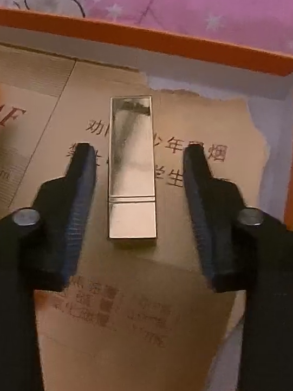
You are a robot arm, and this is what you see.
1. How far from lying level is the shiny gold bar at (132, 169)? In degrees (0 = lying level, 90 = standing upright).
1°
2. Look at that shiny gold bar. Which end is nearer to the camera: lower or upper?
Lower
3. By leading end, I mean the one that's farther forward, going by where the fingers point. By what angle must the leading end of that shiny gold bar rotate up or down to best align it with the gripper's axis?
Turn it 40° down
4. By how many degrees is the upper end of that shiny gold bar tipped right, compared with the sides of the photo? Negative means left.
-1
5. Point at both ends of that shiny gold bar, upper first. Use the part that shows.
(131, 97) and (133, 241)
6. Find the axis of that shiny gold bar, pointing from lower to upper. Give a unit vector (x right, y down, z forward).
x=-0.03, y=-0.97, z=0.22
